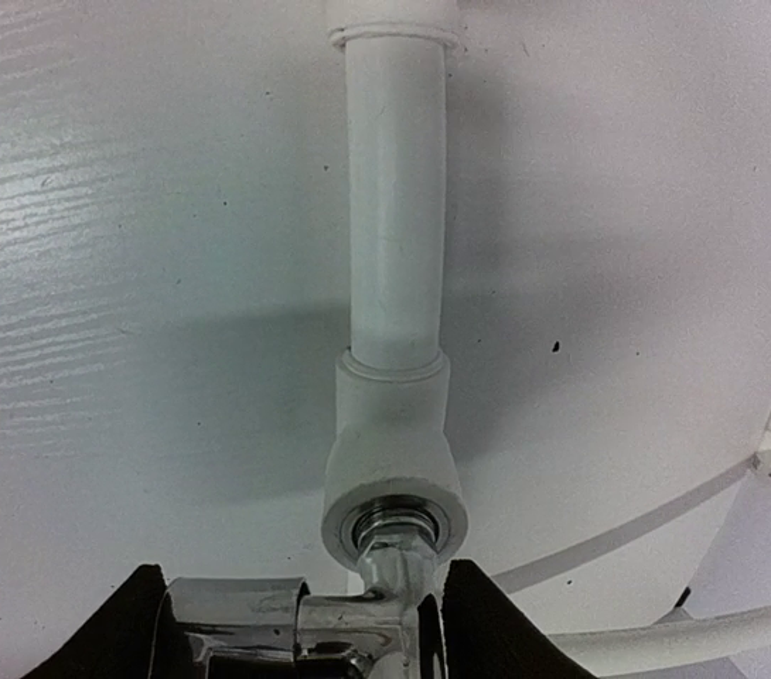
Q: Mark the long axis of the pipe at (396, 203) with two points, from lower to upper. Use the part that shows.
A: (392, 370) and (394, 35)
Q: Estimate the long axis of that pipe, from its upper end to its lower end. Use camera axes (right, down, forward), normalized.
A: (-0.03, 0.92, 0.39)
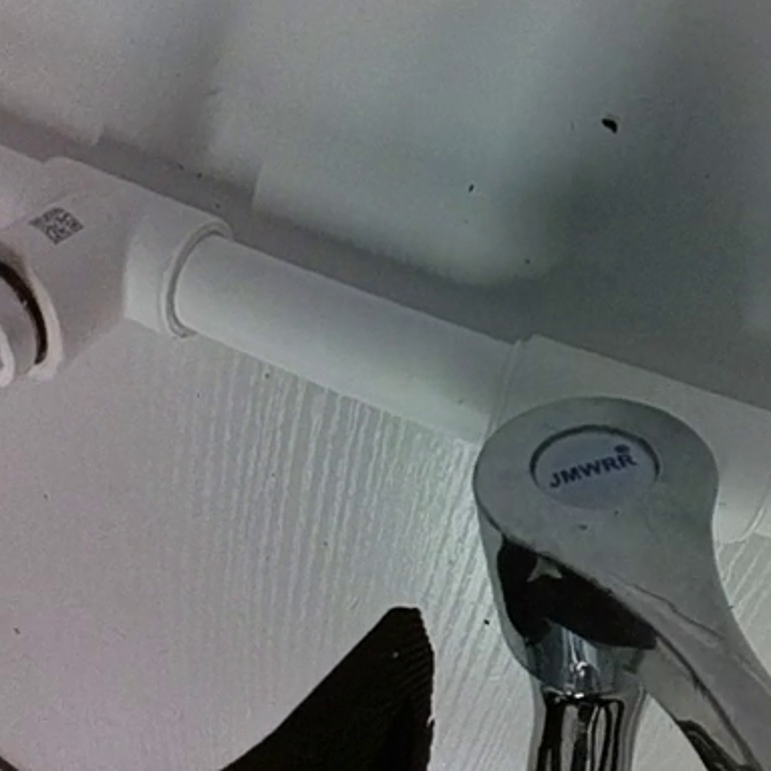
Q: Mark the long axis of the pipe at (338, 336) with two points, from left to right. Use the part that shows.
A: (181, 271) and (497, 396)
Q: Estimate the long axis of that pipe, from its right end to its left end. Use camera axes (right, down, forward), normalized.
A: (-0.91, -0.34, 0.25)
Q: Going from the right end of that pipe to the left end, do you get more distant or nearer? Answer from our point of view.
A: More distant
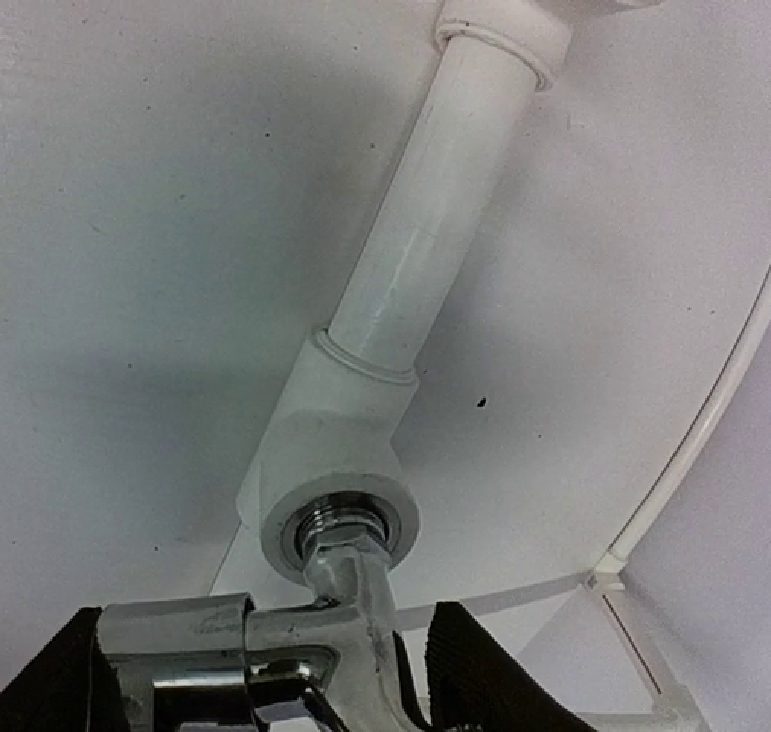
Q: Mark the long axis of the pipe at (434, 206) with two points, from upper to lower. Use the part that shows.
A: (495, 46) and (368, 363)
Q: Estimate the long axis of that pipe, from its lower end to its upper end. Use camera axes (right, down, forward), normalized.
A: (0.40, -0.87, -0.29)
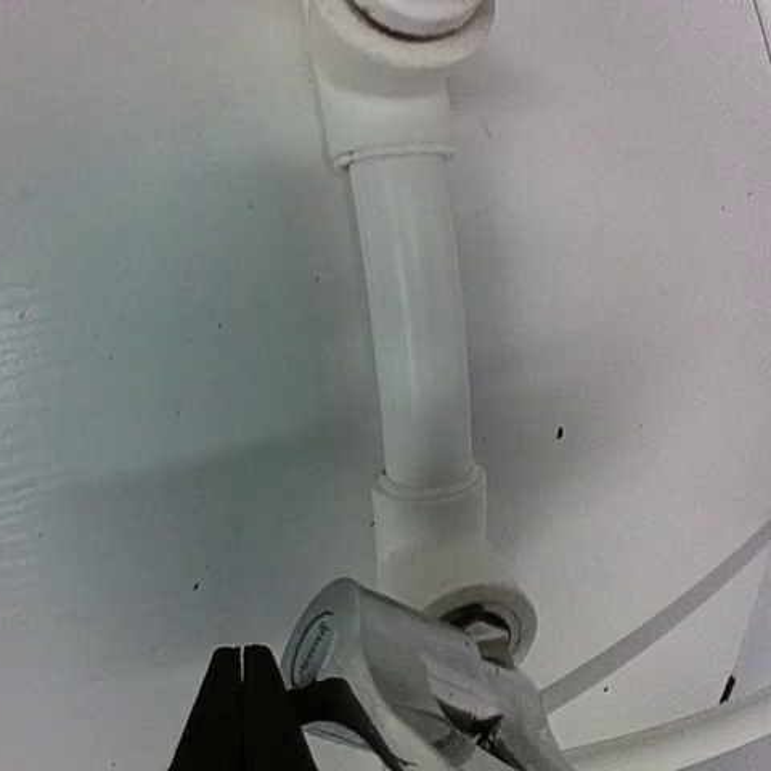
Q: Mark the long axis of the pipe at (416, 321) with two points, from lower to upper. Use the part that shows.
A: (430, 488) and (391, 155)
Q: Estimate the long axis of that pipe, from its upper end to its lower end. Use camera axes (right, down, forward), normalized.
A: (0.11, 0.97, 0.23)
